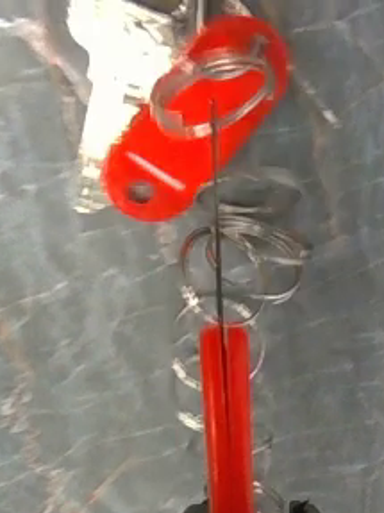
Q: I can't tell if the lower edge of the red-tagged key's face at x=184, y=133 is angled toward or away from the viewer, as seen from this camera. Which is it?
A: away
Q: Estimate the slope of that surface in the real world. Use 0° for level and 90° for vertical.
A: 3°
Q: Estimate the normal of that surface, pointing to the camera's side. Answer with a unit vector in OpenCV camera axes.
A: (0.06, 0.48, -0.87)
